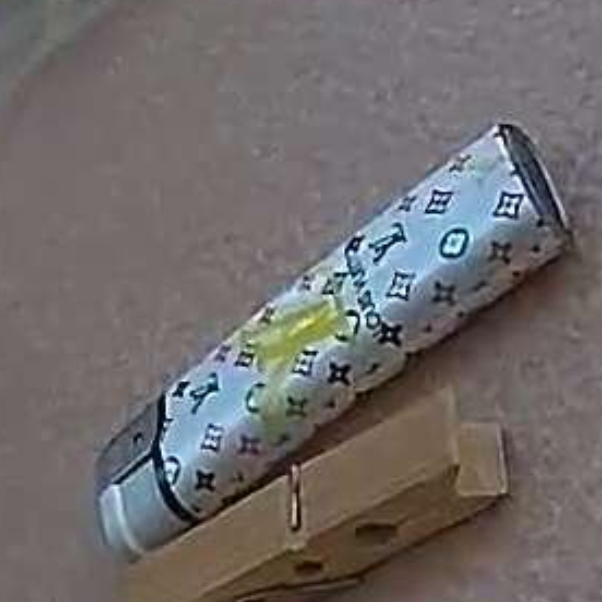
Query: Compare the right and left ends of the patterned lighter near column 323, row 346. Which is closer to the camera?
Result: Right.
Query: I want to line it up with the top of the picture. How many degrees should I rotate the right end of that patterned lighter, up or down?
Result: Turn it down by 40°.
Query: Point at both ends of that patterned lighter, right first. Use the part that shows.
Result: column 550, row 167 and column 105, row 537
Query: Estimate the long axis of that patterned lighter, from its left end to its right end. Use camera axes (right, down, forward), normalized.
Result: [0.71, -0.60, -0.36]
